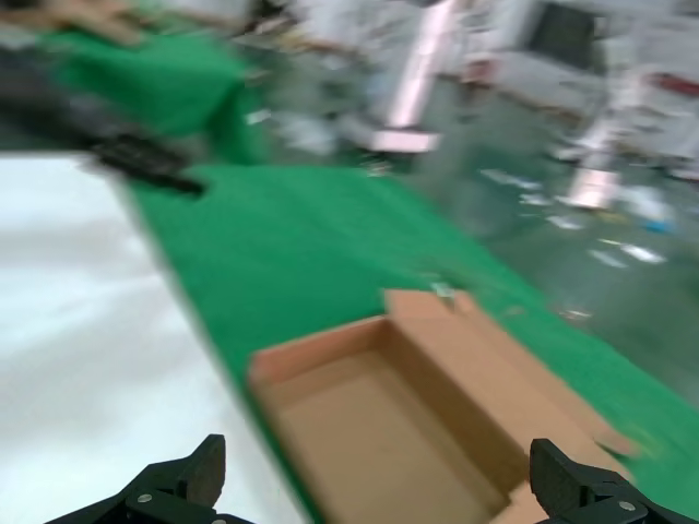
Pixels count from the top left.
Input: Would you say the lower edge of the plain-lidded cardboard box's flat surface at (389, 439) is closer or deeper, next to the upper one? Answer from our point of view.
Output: Closer.
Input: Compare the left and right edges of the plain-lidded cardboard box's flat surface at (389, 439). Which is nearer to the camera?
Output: The left edge.
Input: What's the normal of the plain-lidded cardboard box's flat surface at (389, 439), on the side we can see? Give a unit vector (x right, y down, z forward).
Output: (0.31, -0.79, -0.52)
